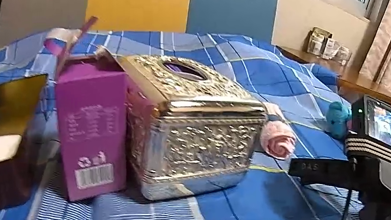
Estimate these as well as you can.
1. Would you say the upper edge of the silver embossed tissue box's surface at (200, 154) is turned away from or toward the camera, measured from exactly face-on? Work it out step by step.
Normal (right, down, forward): x=0.42, y=0.38, z=-0.82
Result: Toward
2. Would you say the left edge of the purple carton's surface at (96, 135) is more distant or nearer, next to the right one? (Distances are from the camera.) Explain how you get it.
Normal (right, down, forward): x=0.42, y=0.37, z=-0.83
Result: Nearer
